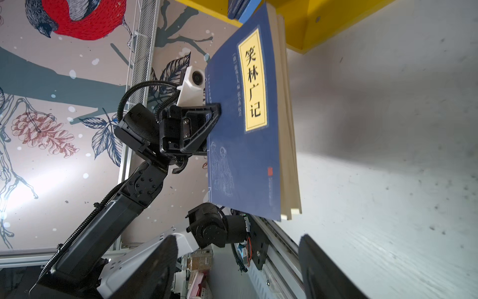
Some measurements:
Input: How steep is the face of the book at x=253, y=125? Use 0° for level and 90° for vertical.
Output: 19 degrees
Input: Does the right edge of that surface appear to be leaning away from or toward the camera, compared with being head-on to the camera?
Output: toward the camera
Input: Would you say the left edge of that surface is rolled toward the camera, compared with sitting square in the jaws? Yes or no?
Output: no
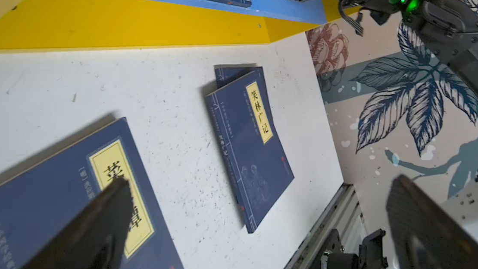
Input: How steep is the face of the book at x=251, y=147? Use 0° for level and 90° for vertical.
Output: 3 degrees
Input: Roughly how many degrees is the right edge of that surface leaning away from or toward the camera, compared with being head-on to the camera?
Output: away from the camera by 53 degrees
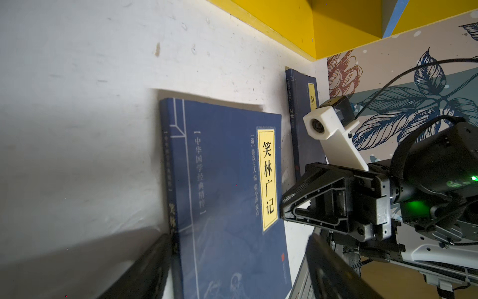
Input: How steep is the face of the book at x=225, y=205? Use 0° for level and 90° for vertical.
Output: 5 degrees
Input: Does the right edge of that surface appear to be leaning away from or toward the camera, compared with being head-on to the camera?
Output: away from the camera
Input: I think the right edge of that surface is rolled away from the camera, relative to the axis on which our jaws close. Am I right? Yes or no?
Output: yes
